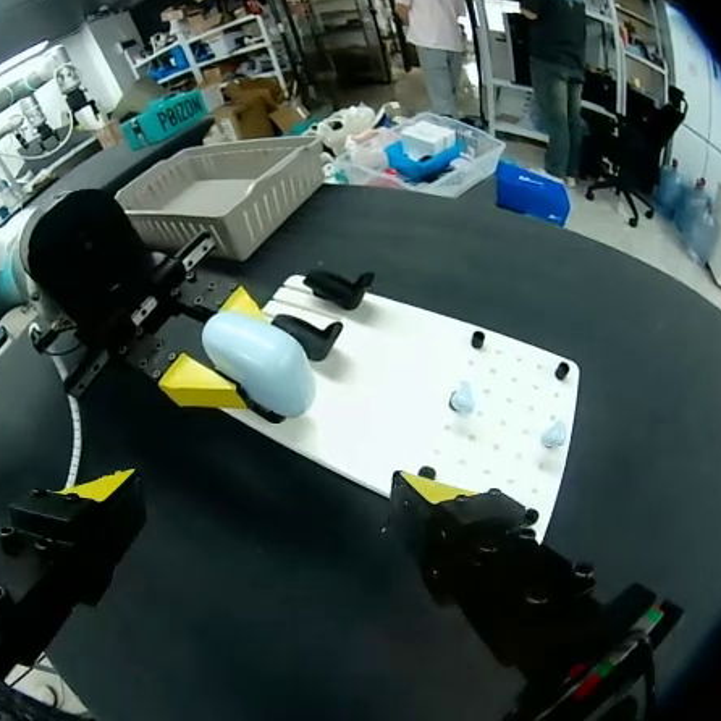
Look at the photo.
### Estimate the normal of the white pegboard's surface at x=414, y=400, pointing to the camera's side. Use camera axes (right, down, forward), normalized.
[-0.08, -0.56, -0.82]

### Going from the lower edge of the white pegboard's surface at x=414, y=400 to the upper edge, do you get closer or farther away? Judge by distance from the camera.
Farther away.

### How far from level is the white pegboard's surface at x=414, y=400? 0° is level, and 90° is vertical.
0 degrees.

